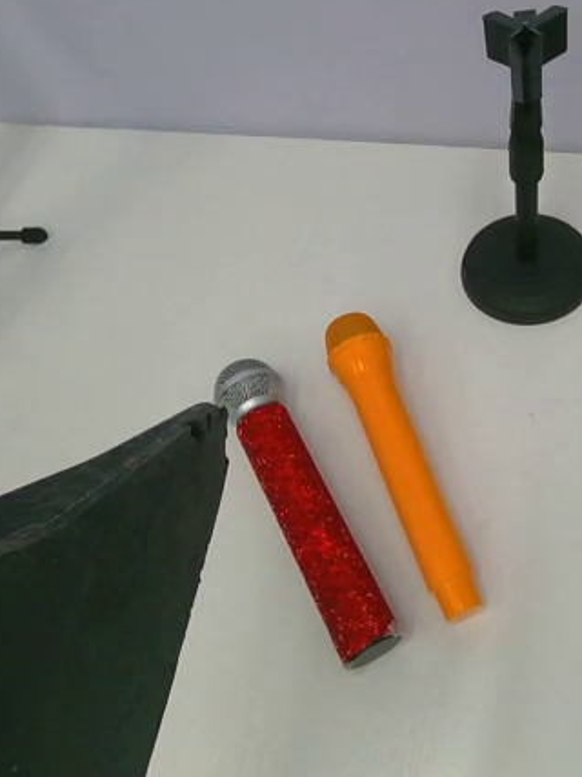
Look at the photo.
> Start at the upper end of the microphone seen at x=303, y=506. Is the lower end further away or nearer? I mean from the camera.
nearer
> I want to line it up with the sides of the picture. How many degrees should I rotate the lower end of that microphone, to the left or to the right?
turn it 25 degrees to the left
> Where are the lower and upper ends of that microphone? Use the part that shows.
x=373, y=659 and x=236, y=361
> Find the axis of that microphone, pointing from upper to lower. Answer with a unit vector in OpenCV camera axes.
x=0.37, y=0.76, z=-0.54
